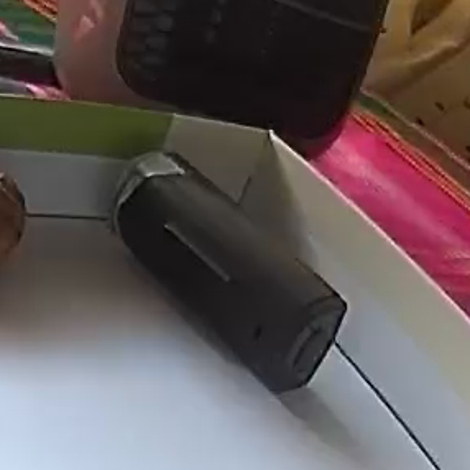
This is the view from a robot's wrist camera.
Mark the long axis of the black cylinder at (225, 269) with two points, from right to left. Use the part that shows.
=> (323, 367) and (122, 176)
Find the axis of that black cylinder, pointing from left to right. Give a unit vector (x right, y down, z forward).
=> x=0.67, y=0.60, z=-0.44
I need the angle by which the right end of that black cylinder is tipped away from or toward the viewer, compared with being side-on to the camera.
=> 26 degrees toward
